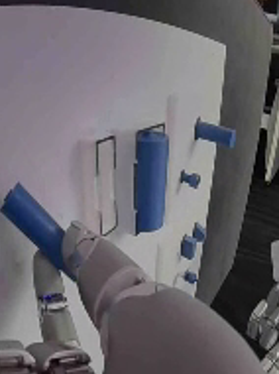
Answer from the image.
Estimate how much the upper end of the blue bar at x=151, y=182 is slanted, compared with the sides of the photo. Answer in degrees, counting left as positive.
-2
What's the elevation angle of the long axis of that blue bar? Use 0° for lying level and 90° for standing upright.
1°.
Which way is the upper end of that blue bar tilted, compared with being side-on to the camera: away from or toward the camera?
Toward.
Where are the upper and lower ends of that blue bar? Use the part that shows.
x=152, y=130 and x=149, y=234
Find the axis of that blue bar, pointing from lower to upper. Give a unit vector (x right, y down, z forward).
x=0.02, y=-0.95, z=-0.30
